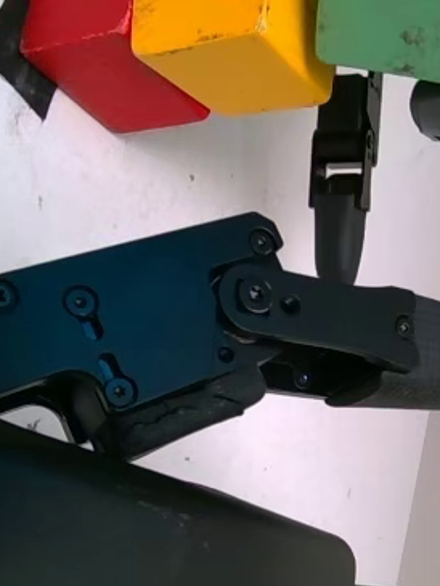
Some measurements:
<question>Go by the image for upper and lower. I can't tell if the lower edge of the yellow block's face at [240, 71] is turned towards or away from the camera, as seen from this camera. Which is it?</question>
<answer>away</answer>
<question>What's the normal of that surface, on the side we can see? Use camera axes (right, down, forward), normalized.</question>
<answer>(-0.07, 0.99, -0.15)</answer>
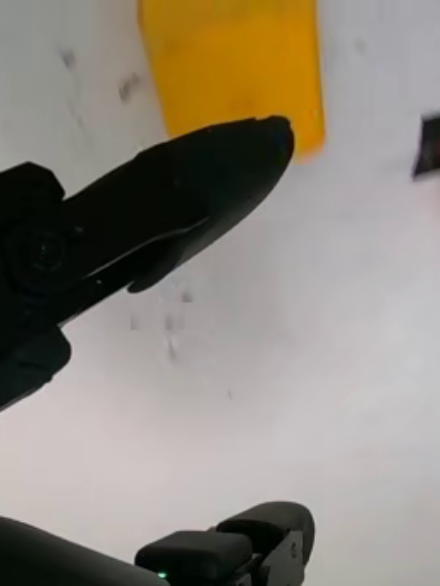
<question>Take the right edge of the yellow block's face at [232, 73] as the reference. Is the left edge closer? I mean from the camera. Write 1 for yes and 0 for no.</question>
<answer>1</answer>
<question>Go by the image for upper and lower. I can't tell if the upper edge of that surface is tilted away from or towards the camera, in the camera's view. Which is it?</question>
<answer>towards</answer>
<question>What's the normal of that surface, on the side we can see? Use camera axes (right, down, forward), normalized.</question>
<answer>(0.15, 0.65, -0.74)</answer>
